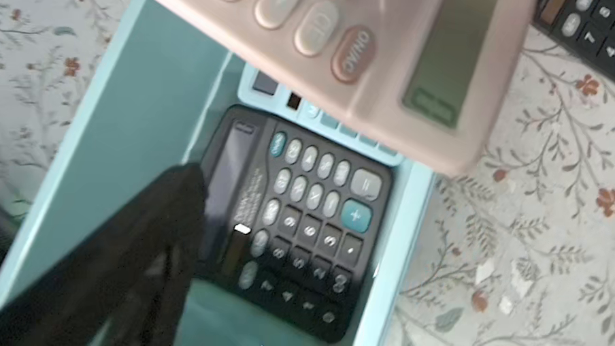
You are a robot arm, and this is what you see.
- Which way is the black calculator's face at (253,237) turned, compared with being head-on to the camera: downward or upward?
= Down.
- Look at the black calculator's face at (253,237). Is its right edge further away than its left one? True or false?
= False.
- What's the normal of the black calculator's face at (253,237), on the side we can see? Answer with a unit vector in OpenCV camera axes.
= (-0.31, 0.17, -0.94)
